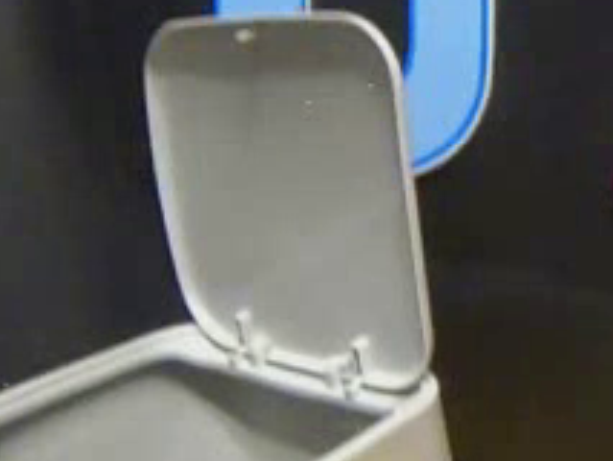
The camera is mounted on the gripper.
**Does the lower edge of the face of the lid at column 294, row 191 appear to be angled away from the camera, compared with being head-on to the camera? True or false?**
true

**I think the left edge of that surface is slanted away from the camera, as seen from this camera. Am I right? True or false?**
true

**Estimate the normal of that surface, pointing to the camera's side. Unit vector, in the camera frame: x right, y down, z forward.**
x=-0.73, y=0.31, z=-0.61

